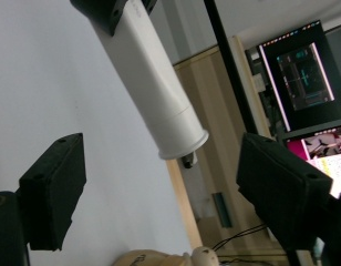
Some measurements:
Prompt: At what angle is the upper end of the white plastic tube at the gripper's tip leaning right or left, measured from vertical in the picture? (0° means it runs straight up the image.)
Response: Left by 26 degrees

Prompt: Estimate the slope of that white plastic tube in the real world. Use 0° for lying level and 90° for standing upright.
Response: 3 degrees

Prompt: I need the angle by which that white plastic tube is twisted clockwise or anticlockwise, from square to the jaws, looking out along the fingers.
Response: Anticlockwise by 28 degrees

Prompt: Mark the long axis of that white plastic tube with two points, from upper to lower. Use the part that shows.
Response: column 116, row 7 and column 188, row 153

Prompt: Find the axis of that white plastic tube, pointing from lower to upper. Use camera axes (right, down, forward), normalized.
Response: [-0.43, -0.87, -0.24]

